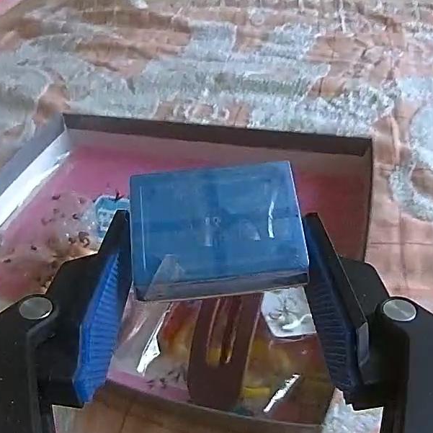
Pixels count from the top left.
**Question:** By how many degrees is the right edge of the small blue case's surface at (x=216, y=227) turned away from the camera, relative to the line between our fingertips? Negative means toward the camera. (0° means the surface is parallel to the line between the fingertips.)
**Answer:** -4

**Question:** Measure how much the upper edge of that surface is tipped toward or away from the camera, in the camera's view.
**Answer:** Away from the camera by 13 degrees

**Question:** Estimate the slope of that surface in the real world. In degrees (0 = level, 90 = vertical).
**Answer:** 29 degrees

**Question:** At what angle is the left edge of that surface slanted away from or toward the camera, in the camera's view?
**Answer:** Away from the camera by 4 degrees

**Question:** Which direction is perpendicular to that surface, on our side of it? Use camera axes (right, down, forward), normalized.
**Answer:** (-0.06, -0.25, -0.97)

